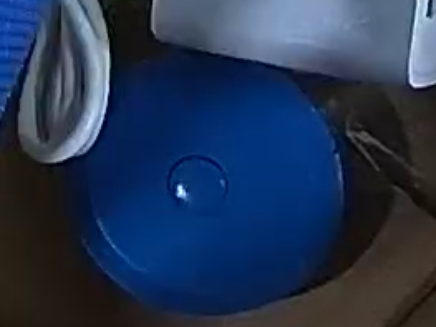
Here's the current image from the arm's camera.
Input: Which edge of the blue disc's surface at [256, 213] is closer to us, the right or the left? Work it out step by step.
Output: Normal (right, down, forward): x=-0.18, y=0.00, z=-0.98
Result: Right
